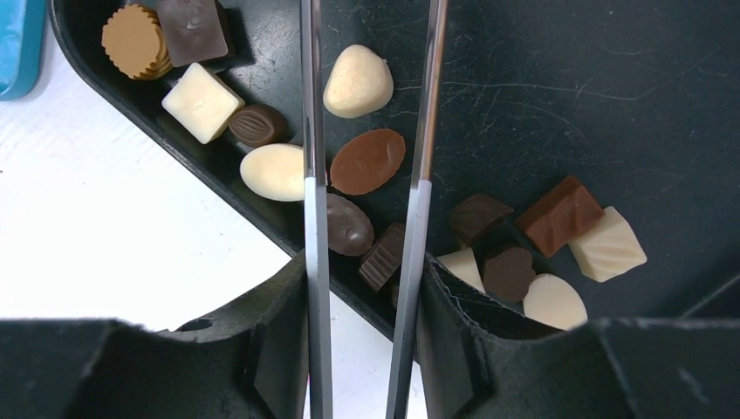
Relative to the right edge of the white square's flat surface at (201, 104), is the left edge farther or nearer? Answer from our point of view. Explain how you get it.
Normal (right, down, forward): x=-0.08, y=0.24, z=-0.97
Result: Farther
